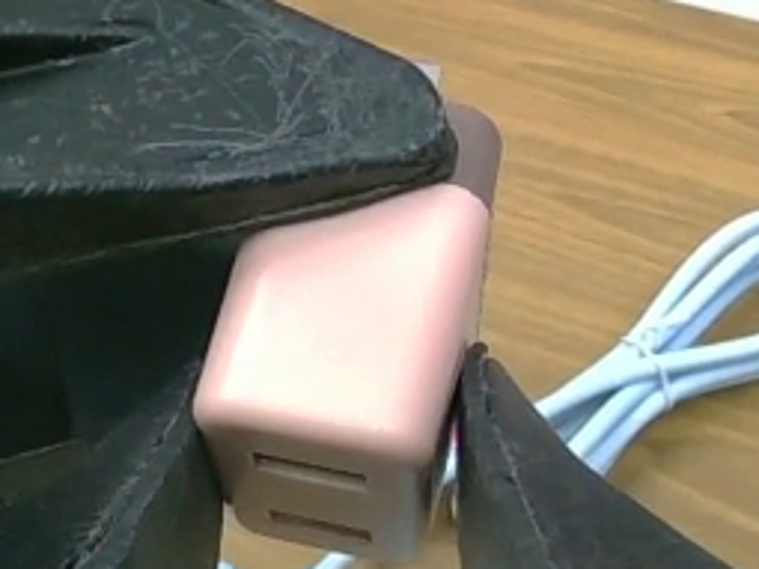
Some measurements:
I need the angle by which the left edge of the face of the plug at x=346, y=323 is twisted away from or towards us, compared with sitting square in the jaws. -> 1° away
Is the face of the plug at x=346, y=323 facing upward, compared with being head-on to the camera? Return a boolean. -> true
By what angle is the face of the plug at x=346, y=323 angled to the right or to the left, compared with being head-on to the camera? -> 4° left
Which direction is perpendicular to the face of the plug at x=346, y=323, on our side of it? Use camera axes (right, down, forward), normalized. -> (-0.04, -0.40, -0.92)
